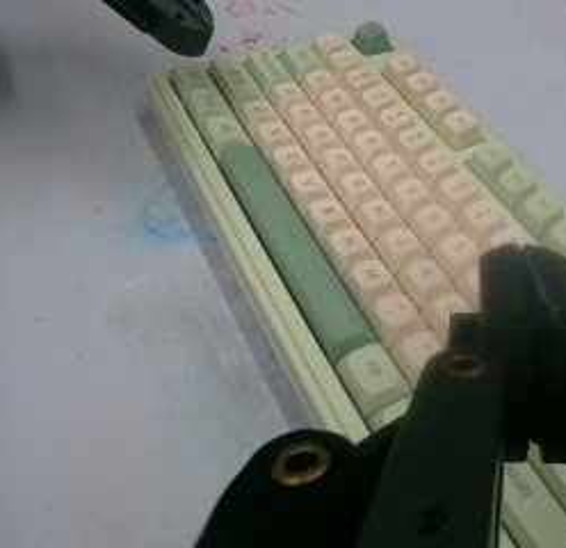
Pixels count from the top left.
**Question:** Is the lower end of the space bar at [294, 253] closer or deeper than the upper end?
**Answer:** closer

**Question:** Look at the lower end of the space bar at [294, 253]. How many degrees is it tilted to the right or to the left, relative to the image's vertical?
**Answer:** 31 degrees to the right

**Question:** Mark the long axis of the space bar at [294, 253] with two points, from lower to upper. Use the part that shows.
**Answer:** [354, 352] and [229, 145]

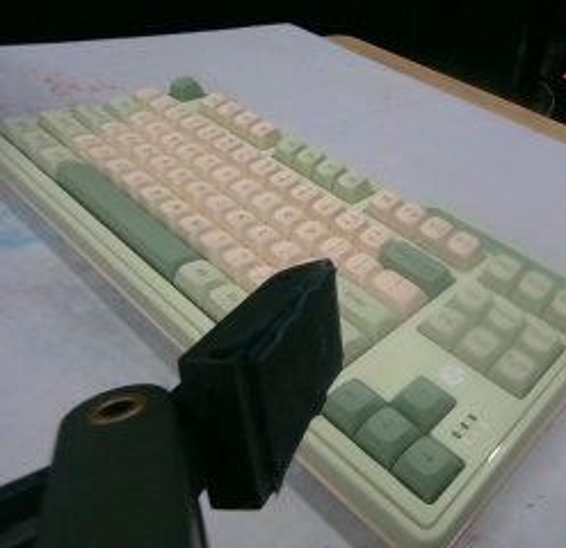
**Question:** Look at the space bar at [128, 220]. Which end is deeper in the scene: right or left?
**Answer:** the left end

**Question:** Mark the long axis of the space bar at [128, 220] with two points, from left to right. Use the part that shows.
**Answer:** [60, 164] and [186, 268]

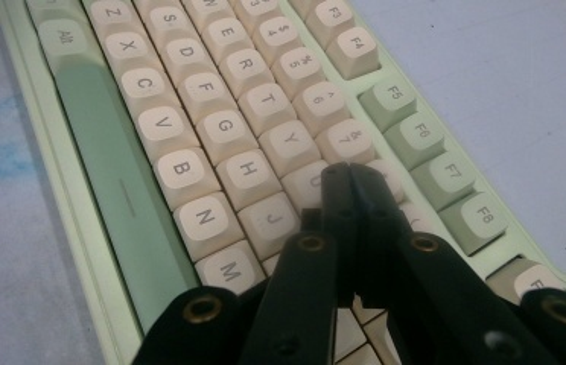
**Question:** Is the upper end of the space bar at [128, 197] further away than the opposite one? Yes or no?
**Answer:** yes

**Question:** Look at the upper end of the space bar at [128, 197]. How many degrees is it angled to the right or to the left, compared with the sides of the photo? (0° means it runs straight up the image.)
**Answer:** 22 degrees to the left

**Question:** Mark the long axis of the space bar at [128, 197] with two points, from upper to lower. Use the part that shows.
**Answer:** [76, 66] and [176, 316]

